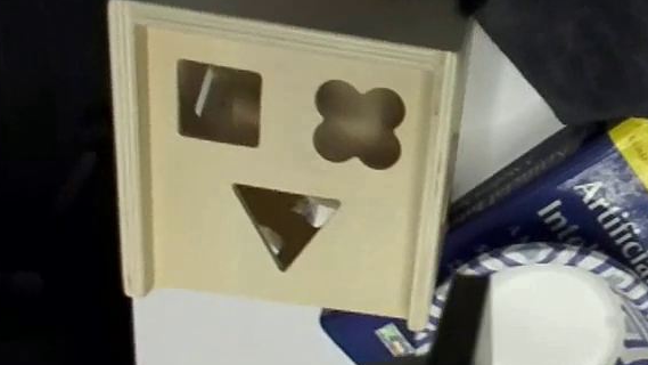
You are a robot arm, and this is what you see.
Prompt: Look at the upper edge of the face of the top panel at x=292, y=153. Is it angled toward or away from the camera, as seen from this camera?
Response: Toward.

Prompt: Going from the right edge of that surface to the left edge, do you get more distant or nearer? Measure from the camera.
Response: More distant.

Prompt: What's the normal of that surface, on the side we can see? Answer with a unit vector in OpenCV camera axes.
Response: (-0.24, 0.40, -0.89)

